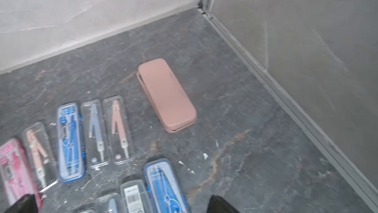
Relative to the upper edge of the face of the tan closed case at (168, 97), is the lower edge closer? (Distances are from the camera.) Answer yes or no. yes
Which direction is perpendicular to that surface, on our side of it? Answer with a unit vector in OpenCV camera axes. x=0.11, y=-0.49, z=-0.87
